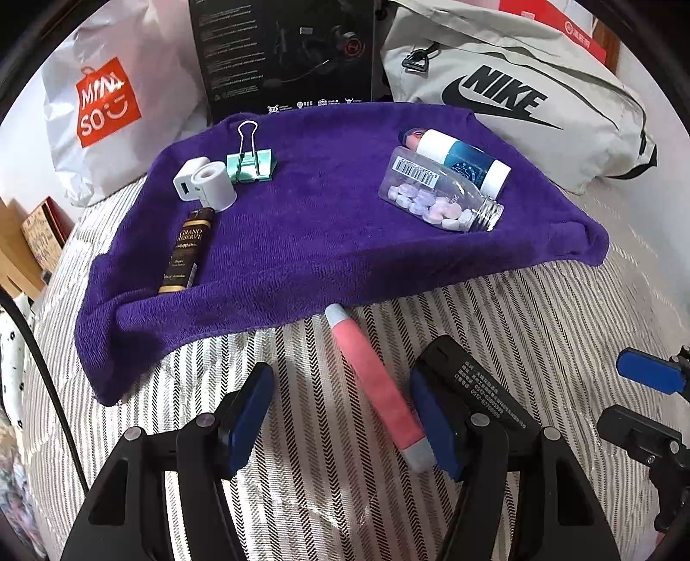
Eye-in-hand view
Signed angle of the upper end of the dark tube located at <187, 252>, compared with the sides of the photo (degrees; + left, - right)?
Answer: -20
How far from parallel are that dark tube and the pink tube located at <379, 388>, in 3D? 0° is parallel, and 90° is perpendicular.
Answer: 25°
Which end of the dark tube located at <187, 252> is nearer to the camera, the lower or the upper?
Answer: the lower end
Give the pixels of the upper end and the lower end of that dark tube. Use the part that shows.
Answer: <206, 206> and <172, 299>
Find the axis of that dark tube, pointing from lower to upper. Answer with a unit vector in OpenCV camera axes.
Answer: (-0.05, -0.83, 0.56)
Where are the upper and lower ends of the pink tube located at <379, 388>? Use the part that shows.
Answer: <330, 305> and <428, 470>
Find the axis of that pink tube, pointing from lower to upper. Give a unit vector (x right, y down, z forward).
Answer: (-0.47, -0.74, 0.48)
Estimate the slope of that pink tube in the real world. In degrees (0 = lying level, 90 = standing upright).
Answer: 2°
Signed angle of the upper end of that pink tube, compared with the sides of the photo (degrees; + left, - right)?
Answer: 31
